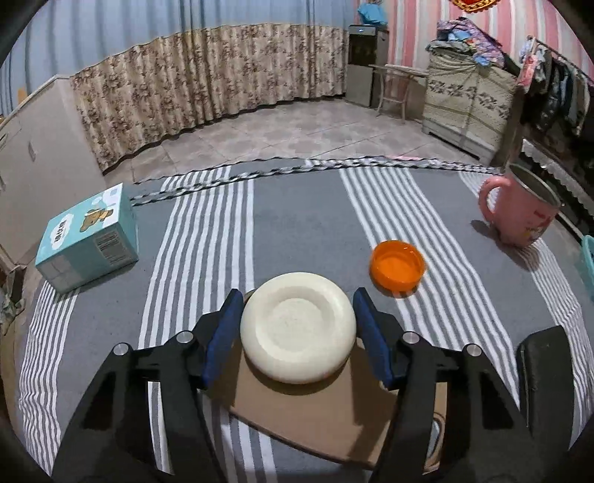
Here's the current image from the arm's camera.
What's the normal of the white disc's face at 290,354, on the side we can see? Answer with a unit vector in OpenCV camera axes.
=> [-0.10, -0.56, -0.82]
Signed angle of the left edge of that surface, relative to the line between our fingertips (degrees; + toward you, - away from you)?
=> -7
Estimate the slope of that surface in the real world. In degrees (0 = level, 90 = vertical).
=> 9 degrees.
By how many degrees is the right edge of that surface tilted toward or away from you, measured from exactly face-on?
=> 7 degrees toward.
